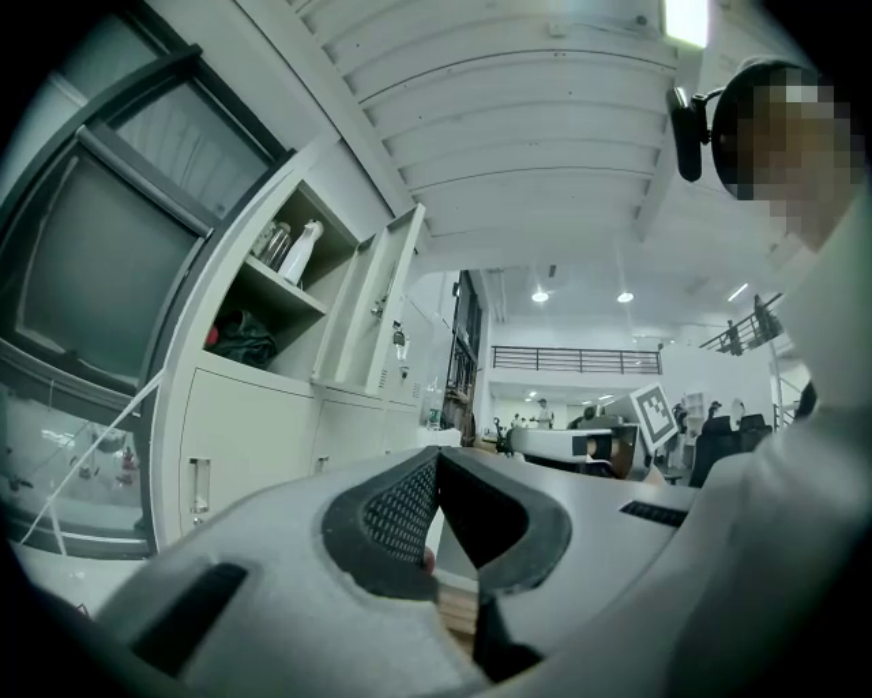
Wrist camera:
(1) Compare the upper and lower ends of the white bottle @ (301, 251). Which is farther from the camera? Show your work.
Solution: Ends: upper (318, 221); lower (286, 280)
Axis, lower to upper (right, down, forward): x=0.15, y=-0.95, z=0.29
Result: Upper.
